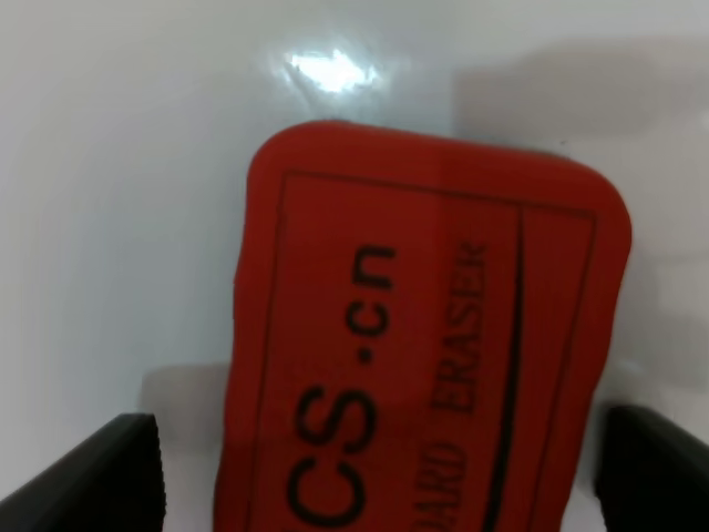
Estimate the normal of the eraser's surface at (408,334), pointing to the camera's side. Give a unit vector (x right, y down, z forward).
x=-0.06, y=0.17, z=-0.98
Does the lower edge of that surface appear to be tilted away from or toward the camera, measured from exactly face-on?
Away from the camera.
